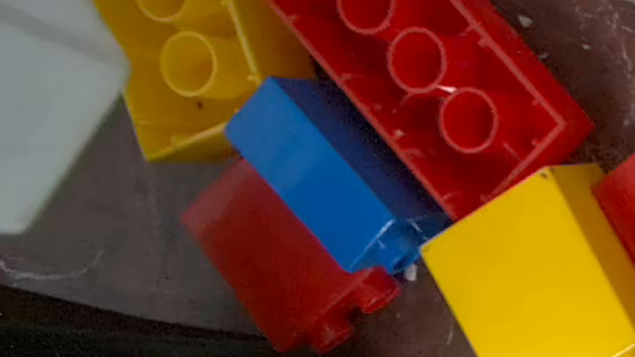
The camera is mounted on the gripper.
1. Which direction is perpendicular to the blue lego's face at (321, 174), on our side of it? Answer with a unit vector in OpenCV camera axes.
[-0.58, 0.05, -0.81]
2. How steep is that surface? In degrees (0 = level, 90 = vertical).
1 degree
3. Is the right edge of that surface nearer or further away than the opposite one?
nearer
